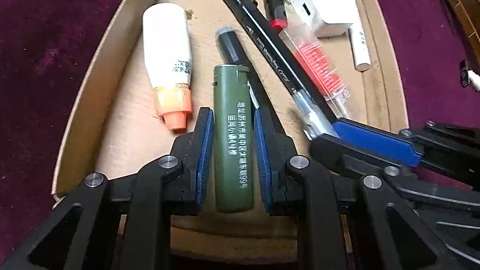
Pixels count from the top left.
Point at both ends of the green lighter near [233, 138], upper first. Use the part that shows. [230, 64] and [237, 212]
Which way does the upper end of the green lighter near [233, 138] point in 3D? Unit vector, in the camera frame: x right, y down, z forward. (-0.05, -1.00, 0.02)
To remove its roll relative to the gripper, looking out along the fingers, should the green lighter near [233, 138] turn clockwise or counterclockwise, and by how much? turn it clockwise by 3 degrees
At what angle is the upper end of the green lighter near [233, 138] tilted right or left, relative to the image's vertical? left by 3 degrees
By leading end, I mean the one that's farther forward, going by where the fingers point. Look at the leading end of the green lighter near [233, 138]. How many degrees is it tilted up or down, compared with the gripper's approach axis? up by 54 degrees
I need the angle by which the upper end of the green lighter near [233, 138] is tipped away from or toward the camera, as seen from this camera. away by 1 degree
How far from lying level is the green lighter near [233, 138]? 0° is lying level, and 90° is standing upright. 10 degrees
